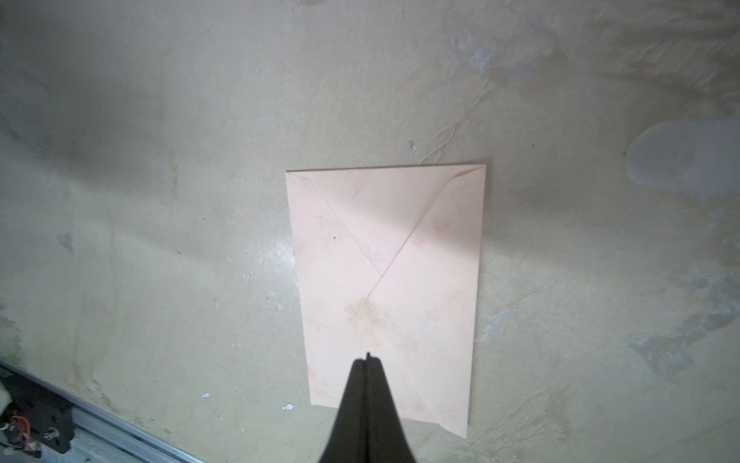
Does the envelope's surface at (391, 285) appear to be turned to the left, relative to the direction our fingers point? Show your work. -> Normal (right, down, forward): [-0.20, 0.28, -0.94]
Fingers: [-0.02, -0.46, 0.89]
Result: Yep.
